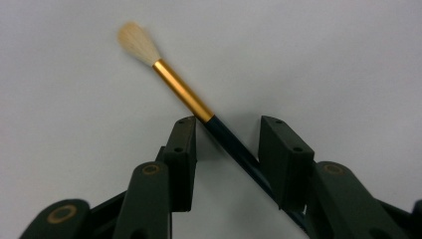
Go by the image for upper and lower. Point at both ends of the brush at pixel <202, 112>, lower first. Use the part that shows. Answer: <276, 194> and <123, 25>
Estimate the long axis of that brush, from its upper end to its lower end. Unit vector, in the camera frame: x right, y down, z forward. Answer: [0.67, 0.73, 0.11]
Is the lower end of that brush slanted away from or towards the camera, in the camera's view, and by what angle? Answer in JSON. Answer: {"direction": "away", "degrees": 4}
